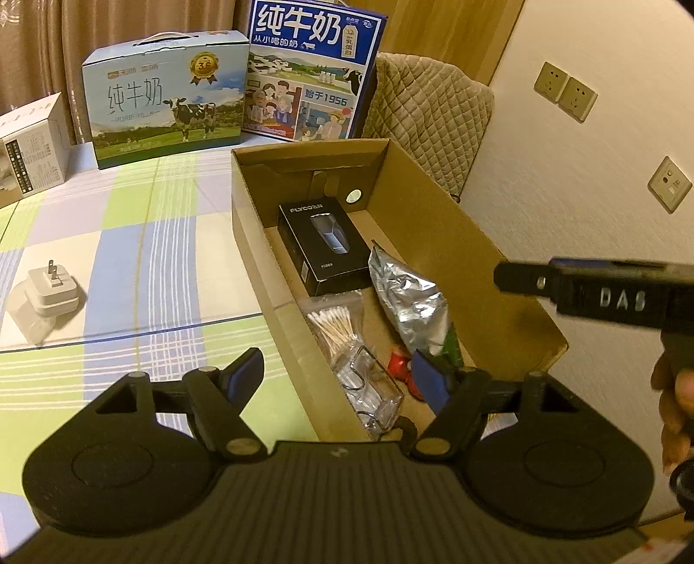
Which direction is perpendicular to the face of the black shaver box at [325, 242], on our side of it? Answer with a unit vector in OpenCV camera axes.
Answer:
x=0.21, y=-0.59, z=-0.78
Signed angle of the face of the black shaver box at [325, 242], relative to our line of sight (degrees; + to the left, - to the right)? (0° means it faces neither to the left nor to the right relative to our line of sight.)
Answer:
-13
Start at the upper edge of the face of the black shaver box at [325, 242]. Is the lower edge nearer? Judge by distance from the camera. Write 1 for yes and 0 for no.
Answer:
1
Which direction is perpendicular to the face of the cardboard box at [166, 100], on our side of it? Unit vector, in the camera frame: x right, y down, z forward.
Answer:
x=0.44, y=0.77, z=-0.47
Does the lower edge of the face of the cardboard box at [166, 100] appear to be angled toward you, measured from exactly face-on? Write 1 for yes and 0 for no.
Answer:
0
